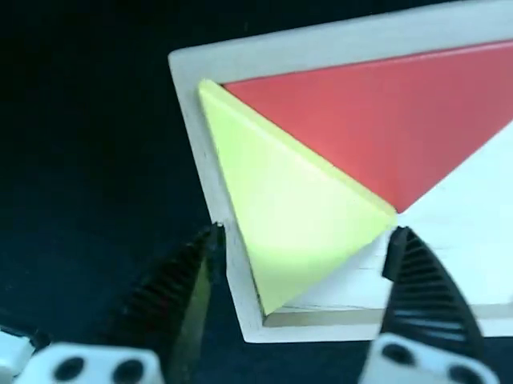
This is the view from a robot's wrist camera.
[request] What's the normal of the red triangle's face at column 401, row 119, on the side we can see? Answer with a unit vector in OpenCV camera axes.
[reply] [-0.05, 0.52, -0.85]
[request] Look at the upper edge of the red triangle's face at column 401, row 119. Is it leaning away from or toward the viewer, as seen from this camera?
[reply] toward
